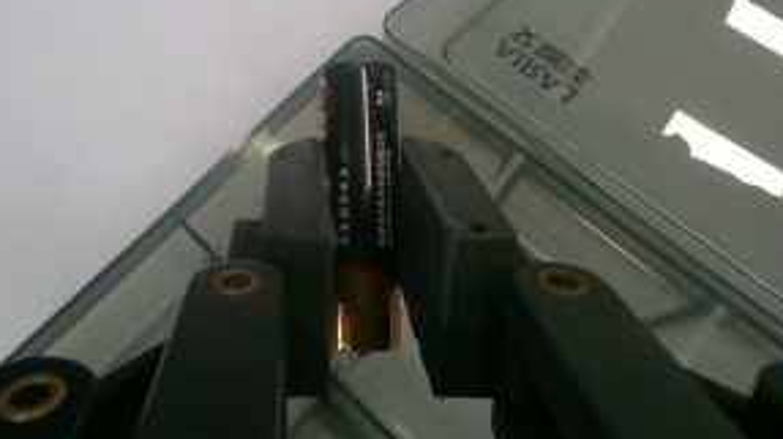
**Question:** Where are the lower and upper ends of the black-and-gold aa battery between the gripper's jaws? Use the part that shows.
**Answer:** x=368, y=353 and x=363, y=61

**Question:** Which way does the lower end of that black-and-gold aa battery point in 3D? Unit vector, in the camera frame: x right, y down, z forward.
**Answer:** [0.01, 1.00, 0.05]

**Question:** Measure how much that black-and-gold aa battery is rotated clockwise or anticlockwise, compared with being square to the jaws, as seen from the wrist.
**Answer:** anticlockwise by 1 deg

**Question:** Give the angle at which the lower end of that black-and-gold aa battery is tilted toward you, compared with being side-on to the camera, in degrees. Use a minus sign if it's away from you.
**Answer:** -2

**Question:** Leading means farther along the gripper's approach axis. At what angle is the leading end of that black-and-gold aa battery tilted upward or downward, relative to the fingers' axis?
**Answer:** upward by 70 deg

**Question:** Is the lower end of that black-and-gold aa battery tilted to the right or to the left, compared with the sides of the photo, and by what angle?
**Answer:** to the right by 1 deg

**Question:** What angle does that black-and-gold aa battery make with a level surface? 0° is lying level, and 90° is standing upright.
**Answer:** 20 deg

